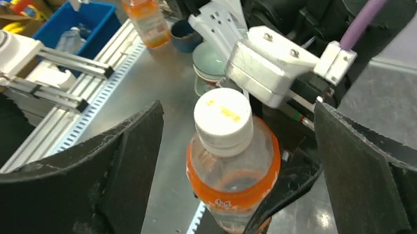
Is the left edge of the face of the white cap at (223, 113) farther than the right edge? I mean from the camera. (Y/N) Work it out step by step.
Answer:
Normal (right, down, forward): [-0.18, -0.43, -0.88]
Result: Y
